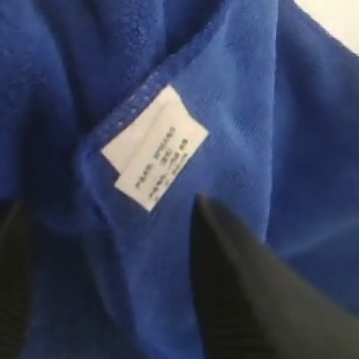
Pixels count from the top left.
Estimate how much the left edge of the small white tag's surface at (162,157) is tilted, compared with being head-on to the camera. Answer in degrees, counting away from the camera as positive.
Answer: -41
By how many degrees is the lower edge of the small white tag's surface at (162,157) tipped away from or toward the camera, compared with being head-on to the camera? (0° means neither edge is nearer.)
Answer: 8° away.
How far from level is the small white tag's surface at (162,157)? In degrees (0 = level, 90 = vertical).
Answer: 13°.
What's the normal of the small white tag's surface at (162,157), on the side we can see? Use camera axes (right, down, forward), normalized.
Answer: x=0.67, y=0.14, z=-0.73
